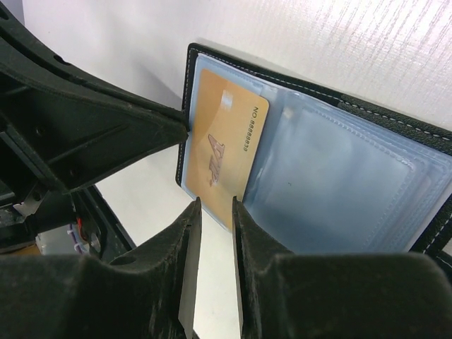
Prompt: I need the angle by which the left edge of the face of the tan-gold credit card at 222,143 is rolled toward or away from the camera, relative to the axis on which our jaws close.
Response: away from the camera by 48 degrees

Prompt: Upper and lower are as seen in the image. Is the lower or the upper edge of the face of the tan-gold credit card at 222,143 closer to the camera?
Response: the upper edge

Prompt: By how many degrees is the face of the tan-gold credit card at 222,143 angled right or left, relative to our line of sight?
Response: left by 50 degrees

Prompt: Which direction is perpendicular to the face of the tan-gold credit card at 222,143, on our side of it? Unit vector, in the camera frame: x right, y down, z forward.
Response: x=-0.74, y=0.20, z=-0.64

